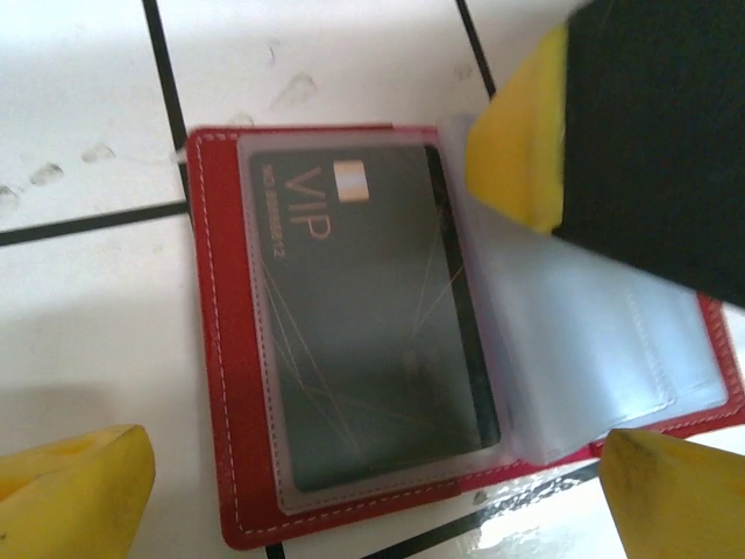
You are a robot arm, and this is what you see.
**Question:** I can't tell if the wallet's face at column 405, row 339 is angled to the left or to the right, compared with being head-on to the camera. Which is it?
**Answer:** To the right

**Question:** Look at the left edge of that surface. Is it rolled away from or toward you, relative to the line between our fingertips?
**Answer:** Toward me

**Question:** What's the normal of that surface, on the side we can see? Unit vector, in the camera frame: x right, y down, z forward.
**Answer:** (0.20, -0.21, -0.96)

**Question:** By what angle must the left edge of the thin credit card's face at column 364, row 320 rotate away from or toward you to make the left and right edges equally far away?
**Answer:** Turn it away from me by 13 degrees

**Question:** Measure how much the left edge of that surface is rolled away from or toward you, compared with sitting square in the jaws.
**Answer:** Toward me by 14 degrees

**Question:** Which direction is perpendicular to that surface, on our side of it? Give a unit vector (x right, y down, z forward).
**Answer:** (0.24, -0.22, -0.95)

